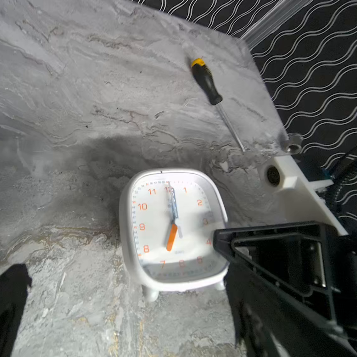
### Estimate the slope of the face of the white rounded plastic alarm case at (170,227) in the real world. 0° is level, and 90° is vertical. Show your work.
Normal (right, down, forward): [0.46, -0.29, -0.84]
Up: [0.66, -0.27, -0.70]
Result: 14 degrees

